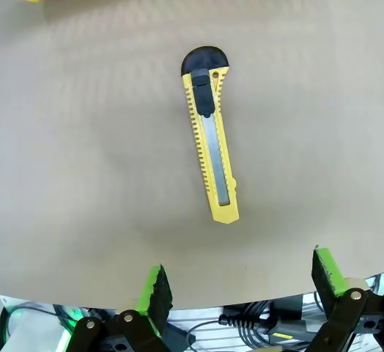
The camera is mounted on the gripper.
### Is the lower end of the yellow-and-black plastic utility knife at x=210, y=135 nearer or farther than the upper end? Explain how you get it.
Ends: lower x=225, y=223; upper x=196, y=47
Axis, upper to lower (right, down, forward): (0.18, 0.95, 0.26)
Result: farther

